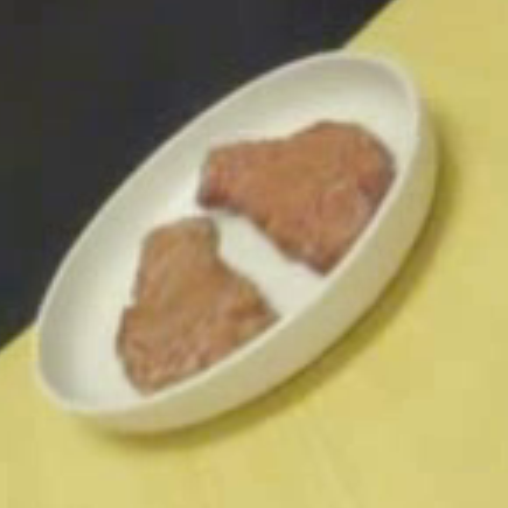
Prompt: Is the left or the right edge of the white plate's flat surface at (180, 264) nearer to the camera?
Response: the right edge

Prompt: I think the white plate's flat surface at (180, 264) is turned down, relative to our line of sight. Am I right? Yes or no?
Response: no

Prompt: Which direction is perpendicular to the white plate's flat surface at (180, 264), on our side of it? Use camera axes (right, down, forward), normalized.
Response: x=-0.59, y=-0.65, z=-0.48

